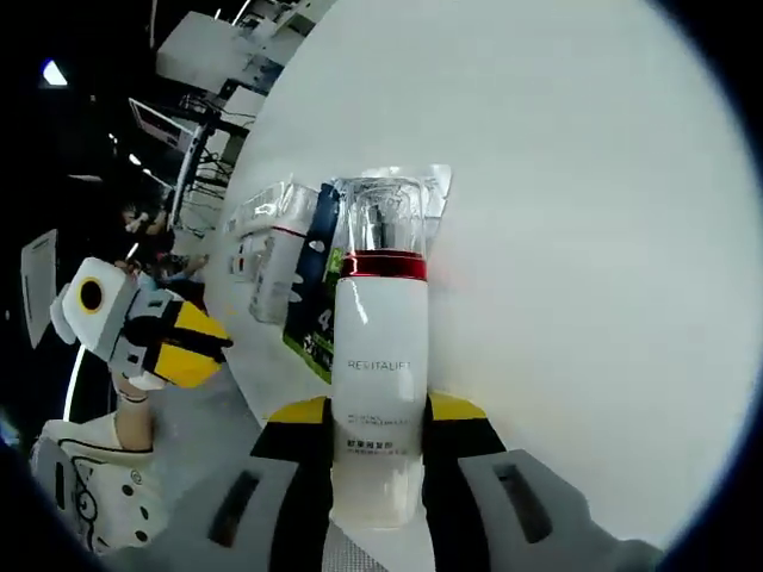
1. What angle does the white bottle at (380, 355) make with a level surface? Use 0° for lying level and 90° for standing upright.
5 deg.
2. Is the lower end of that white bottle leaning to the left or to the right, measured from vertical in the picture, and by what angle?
2 deg left.
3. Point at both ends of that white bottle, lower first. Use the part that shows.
(371, 528) and (386, 179)
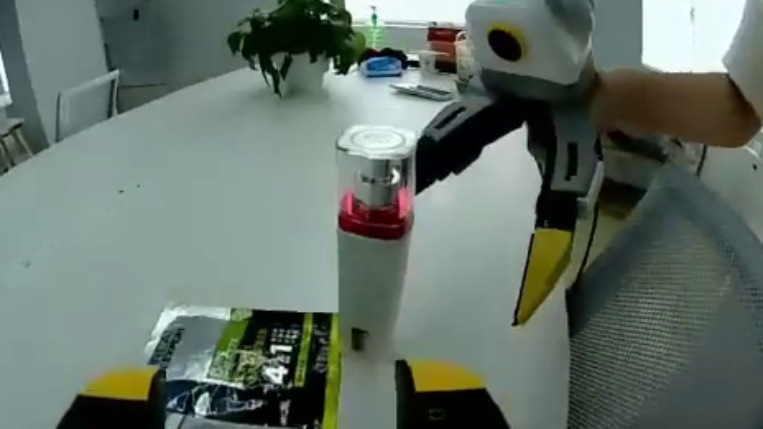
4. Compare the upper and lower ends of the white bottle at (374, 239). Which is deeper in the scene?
Lower.
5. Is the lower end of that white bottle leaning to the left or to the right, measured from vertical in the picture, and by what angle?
3 deg left.
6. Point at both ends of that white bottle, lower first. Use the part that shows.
(366, 351) and (376, 125)
